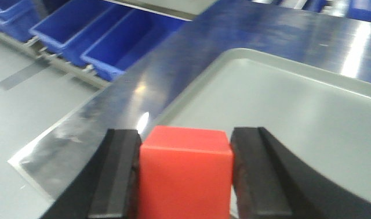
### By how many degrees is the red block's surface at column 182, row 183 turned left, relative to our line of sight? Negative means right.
2

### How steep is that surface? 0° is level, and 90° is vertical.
61 degrees.

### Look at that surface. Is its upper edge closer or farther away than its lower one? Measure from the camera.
Closer.

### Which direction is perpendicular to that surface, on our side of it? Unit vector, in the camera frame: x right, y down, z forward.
x=-0.02, y=0.28, z=-0.96

